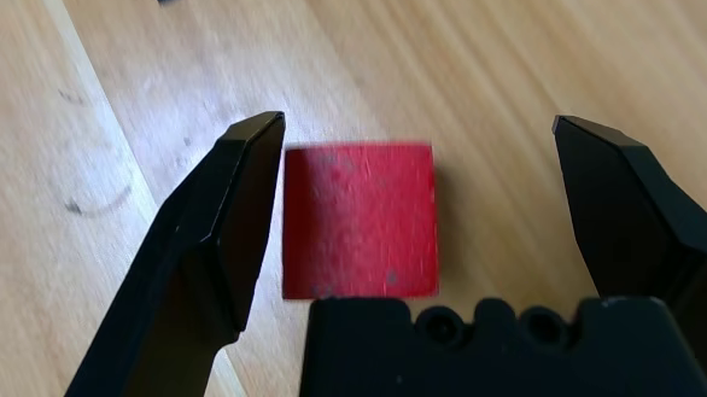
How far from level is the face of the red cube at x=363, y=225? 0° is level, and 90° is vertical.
2 degrees
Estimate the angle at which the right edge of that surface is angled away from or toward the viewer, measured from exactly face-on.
5 degrees toward the viewer
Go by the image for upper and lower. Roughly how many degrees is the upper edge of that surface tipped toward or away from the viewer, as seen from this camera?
2 degrees away from the viewer
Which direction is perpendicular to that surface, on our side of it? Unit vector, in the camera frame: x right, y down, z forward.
x=-0.11, y=-0.08, z=-0.99
